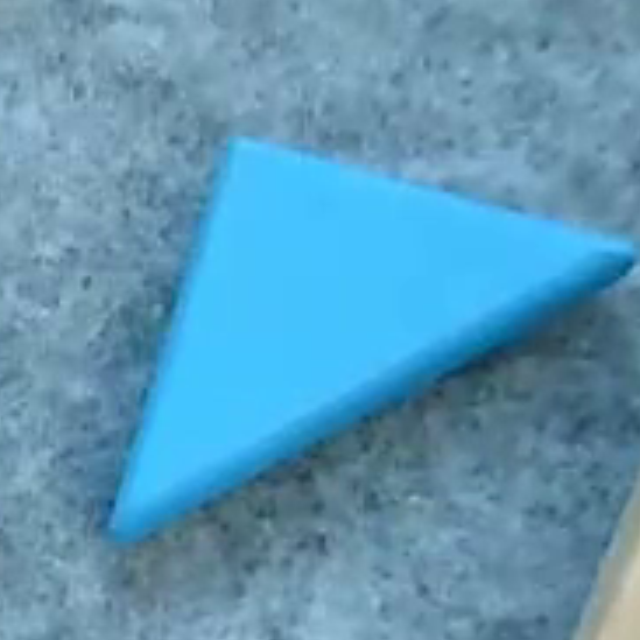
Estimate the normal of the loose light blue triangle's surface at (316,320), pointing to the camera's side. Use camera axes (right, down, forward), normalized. x=0.06, y=-0.28, z=-0.96
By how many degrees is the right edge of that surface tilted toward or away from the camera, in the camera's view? 4 degrees away from the camera
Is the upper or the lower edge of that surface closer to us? the lower edge
